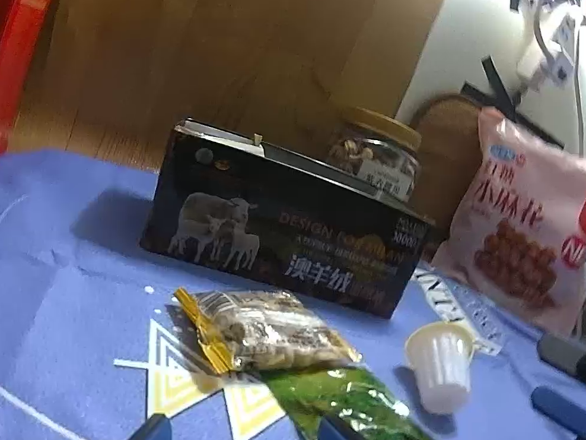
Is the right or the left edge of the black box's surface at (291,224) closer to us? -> Left
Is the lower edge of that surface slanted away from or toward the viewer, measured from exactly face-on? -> Away
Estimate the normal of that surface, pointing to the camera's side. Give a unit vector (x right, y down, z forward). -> x=0.19, y=0.28, z=-0.94
